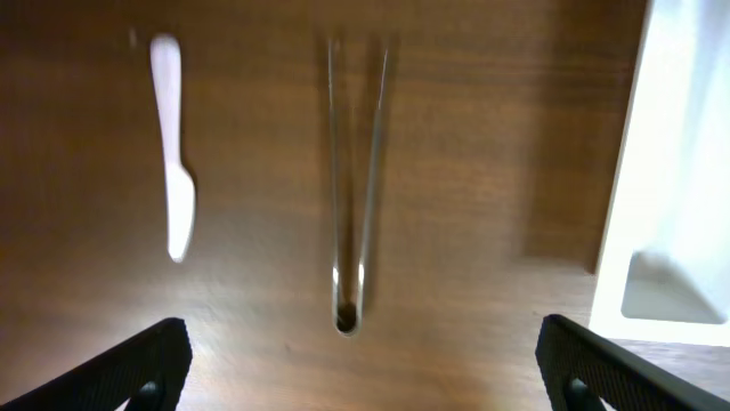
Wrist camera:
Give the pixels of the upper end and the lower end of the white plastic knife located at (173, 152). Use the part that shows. (162, 34) and (184, 261)
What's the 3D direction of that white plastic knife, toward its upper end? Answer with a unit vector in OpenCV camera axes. x=-0.01, y=-0.98, z=-0.17
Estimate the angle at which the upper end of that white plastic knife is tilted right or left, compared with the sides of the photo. 6° left
